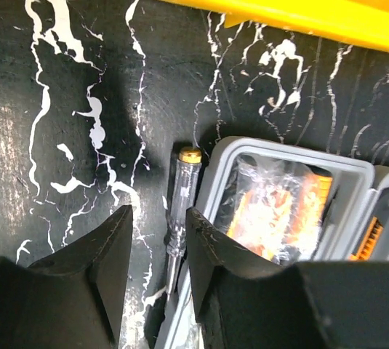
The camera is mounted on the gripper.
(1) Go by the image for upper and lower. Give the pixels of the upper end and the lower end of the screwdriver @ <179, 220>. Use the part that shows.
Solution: <190, 147> and <168, 299>
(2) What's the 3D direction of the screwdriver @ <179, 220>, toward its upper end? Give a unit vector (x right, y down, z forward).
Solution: [0.14, -0.91, -0.38]
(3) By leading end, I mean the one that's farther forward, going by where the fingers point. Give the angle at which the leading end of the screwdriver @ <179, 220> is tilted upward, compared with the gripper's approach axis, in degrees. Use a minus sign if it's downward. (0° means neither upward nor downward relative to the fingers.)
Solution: 64
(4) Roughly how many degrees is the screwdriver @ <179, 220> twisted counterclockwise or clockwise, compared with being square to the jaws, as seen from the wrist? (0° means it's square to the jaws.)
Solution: 5 degrees CW
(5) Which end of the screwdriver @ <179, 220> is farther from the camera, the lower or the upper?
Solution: lower
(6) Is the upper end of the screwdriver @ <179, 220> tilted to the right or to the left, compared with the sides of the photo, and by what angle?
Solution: 8 degrees right
